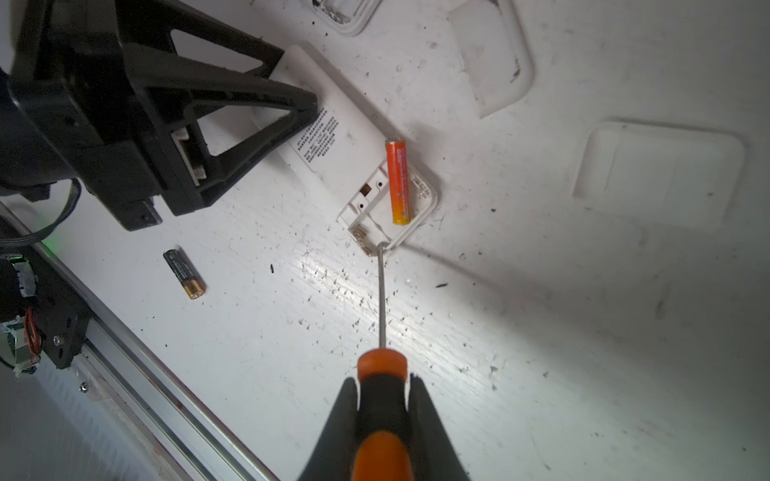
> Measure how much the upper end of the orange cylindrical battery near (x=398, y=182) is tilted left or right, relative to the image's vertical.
left by 5°
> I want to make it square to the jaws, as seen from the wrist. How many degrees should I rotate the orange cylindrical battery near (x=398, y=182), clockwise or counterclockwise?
turn it clockwise by 7°
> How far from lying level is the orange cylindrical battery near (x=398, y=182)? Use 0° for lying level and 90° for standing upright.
21°
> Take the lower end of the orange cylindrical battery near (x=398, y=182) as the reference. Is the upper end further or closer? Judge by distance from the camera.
closer
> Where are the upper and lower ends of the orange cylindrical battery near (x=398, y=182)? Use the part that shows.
(x=394, y=137) and (x=402, y=225)
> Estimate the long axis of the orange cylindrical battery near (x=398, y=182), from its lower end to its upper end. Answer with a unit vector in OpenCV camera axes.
(-0.12, -0.90, -0.41)
